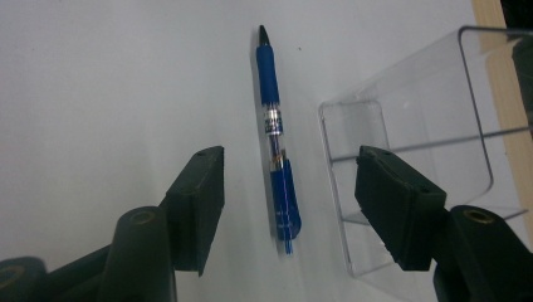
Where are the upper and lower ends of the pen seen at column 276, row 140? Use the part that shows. column 260, row 25 and column 292, row 253
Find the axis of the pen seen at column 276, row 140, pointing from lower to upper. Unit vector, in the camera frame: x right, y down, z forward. [-0.14, -0.99, 0.07]
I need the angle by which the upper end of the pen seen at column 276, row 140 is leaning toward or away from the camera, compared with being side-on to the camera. away by 7 degrees
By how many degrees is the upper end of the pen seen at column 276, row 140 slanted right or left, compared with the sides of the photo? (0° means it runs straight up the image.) left by 8 degrees
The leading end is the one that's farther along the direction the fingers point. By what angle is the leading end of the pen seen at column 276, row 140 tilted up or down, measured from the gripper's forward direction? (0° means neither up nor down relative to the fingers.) up by 68 degrees
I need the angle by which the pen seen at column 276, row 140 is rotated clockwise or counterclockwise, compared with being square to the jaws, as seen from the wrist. counterclockwise by 9 degrees
